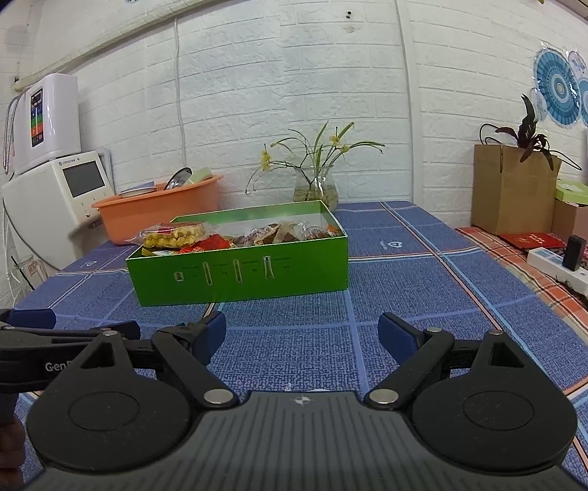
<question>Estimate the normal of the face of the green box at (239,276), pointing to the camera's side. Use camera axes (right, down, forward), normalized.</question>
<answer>[0.05, 0.37, -0.93]</answer>
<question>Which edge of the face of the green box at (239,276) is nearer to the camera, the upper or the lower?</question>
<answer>upper</answer>
